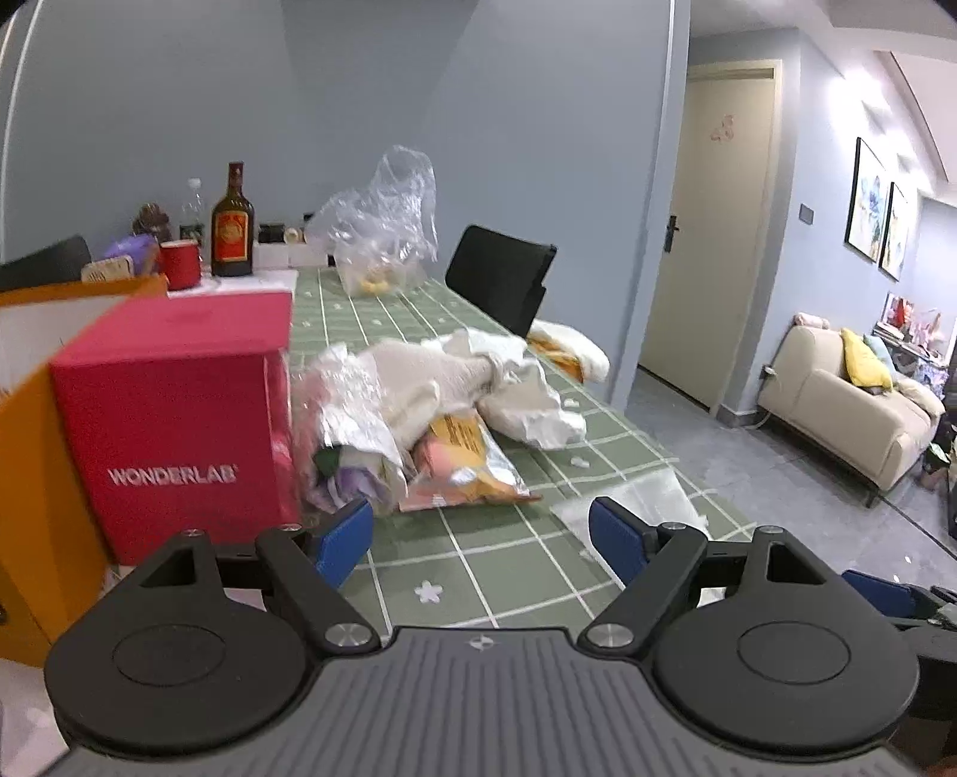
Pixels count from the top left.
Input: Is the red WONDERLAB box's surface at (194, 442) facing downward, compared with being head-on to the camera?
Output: Yes
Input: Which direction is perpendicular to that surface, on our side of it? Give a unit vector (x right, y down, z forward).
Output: (0.37, 0.42, -0.83)
